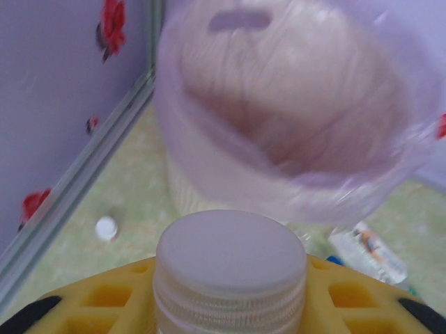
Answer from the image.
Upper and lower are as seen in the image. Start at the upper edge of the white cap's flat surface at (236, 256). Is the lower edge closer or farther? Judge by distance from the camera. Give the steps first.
Normal (right, down, forward): x=0.05, y=-0.93, z=-0.37
Result: closer
